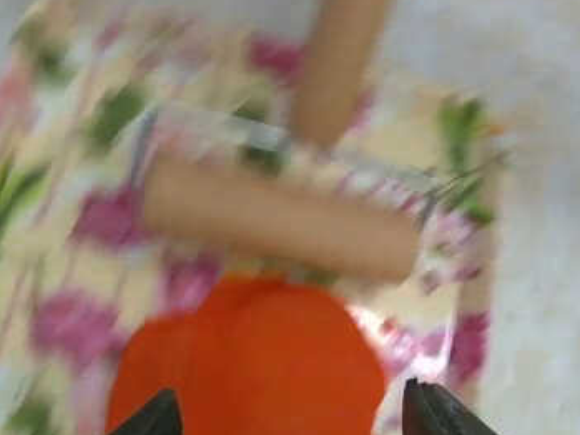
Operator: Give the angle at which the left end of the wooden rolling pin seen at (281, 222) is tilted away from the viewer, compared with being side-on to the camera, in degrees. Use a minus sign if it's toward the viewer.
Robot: -10
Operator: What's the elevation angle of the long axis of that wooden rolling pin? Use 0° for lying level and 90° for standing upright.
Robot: 6°
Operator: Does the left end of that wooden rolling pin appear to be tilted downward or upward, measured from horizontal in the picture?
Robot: upward
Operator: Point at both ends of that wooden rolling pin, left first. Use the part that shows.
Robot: (142, 189) and (418, 255)
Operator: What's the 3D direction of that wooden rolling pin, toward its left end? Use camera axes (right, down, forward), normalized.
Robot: x=-0.96, y=-0.23, z=-0.18
